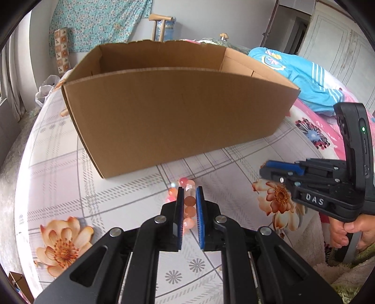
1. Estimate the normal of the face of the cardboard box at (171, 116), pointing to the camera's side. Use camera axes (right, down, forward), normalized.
[0.39, 0.76, -0.51]
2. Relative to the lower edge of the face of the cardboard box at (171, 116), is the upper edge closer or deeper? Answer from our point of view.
Closer.
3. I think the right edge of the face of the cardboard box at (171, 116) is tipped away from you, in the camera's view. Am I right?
Yes.
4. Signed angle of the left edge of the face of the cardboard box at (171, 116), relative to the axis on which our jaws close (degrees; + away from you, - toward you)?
-23
